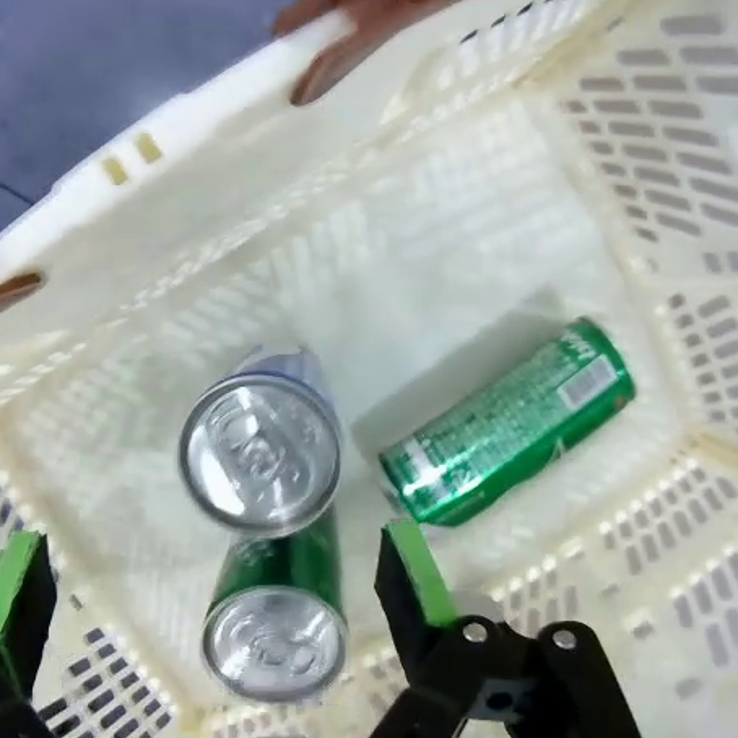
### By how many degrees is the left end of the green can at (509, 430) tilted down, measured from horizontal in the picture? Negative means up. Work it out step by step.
Ends: left (396, 502); right (618, 351)
Result: 34

